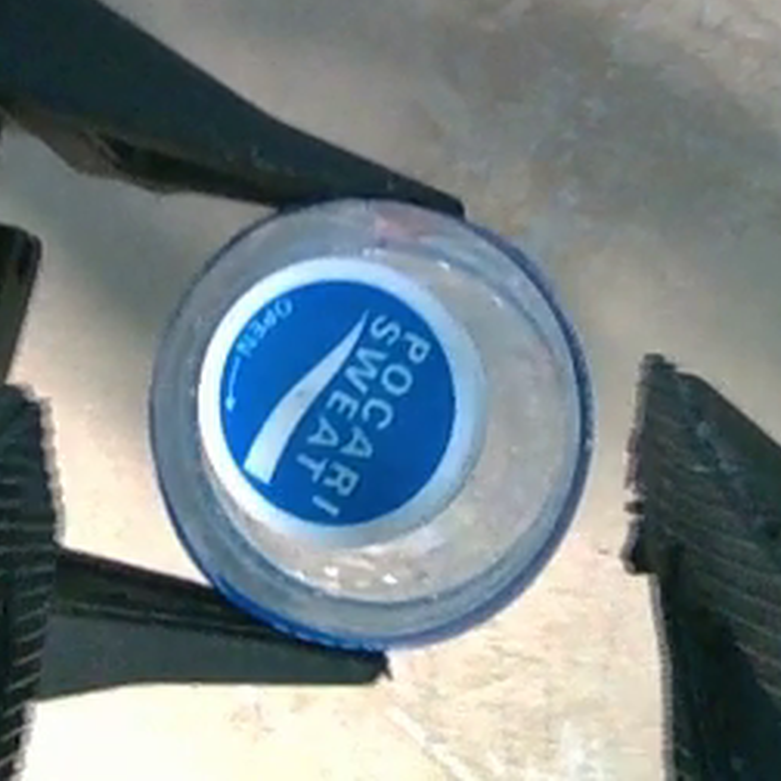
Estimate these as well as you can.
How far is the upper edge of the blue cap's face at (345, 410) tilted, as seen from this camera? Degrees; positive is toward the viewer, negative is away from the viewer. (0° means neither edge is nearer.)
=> 2
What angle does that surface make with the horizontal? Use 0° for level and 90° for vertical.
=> 4 degrees
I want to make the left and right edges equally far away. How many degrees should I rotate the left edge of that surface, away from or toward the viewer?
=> Turn it toward the viewer by 4 degrees
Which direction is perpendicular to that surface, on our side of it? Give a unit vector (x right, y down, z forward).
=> x=-0.04, y=0.02, z=-1.00
